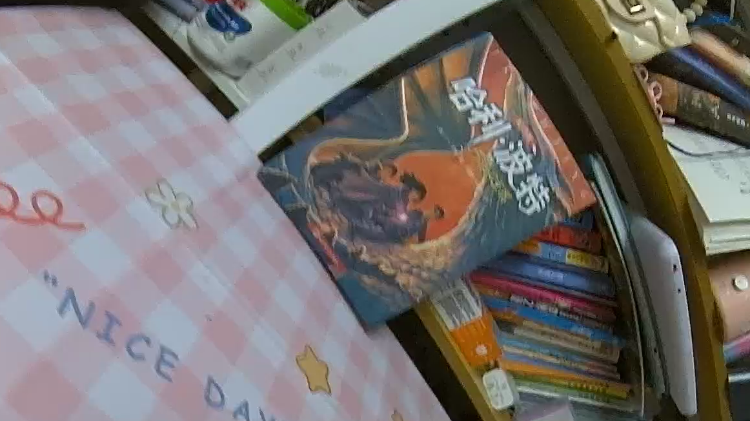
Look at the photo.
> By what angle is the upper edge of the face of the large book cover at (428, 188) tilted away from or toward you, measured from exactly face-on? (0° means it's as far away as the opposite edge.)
Away by 3 degrees.
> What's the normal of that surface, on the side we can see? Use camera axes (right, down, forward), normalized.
(-0.03, 0.00, -1.00)
